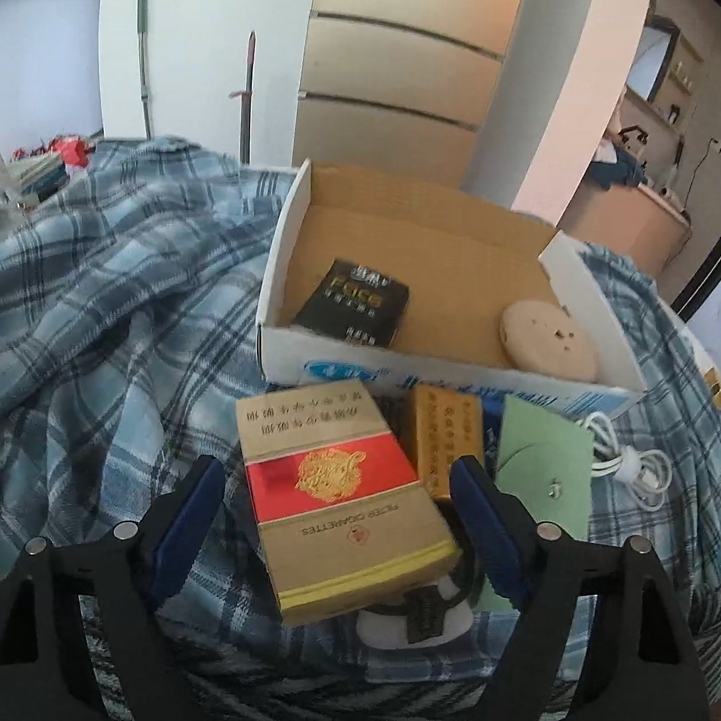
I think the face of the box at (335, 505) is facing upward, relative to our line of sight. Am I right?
Yes.
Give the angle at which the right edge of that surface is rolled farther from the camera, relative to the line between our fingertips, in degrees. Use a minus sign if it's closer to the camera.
1
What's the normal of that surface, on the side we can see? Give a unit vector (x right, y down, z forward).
[0.06, -0.80, -0.60]
